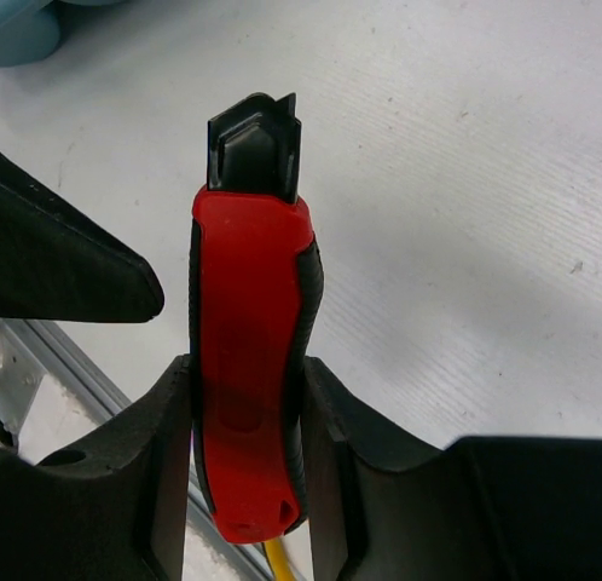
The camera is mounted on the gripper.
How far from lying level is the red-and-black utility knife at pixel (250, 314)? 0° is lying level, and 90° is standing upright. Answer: 19 degrees
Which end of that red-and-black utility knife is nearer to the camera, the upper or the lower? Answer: the upper end
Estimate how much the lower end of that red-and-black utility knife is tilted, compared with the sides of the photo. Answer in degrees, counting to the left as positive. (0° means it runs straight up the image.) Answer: -1
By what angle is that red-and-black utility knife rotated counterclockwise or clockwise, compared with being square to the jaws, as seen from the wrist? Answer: counterclockwise by 1 degree
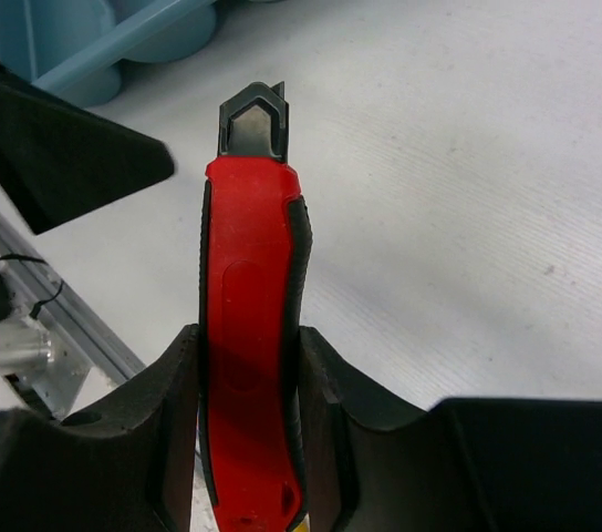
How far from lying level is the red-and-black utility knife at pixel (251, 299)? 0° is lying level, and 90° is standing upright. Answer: 8 degrees
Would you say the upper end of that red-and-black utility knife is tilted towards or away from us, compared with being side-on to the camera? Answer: towards us
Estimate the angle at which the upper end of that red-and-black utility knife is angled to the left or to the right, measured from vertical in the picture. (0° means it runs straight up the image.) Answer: to the right by 1 degree
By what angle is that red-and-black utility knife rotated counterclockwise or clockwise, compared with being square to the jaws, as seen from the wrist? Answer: clockwise by 2 degrees
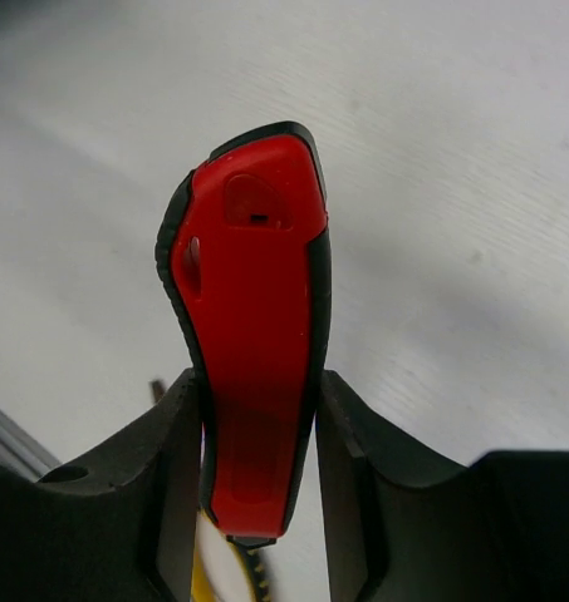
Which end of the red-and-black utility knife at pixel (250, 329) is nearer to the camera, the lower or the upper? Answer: the upper end
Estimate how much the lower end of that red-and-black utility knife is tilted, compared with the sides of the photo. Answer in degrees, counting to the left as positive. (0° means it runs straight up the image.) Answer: -2
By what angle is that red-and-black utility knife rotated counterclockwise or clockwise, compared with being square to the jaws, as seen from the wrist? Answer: 0 degrees
